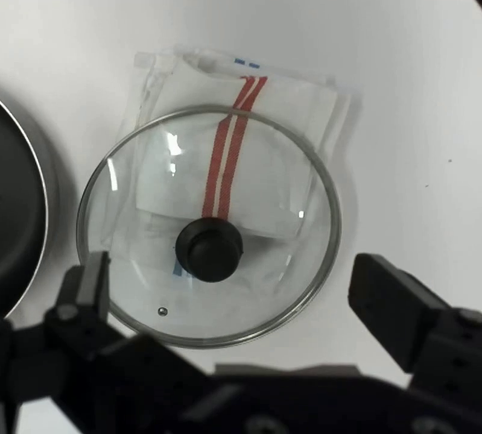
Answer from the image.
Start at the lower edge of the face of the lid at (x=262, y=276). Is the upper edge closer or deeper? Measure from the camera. Closer
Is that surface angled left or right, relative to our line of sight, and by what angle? Right by 15 degrees
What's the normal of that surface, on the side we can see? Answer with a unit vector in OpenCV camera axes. (0.21, 0.29, -0.93)
